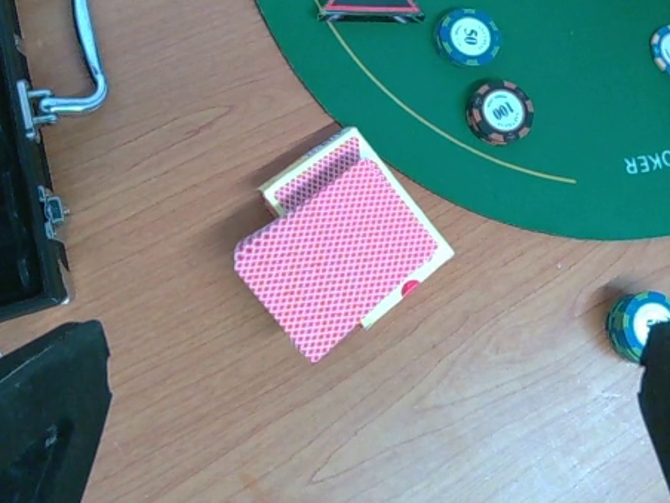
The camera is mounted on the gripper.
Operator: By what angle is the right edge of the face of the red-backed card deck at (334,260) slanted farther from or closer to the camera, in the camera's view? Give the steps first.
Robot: Normal (right, down, forward): x=0.12, y=-0.11, z=-0.99
Result: 7 degrees farther
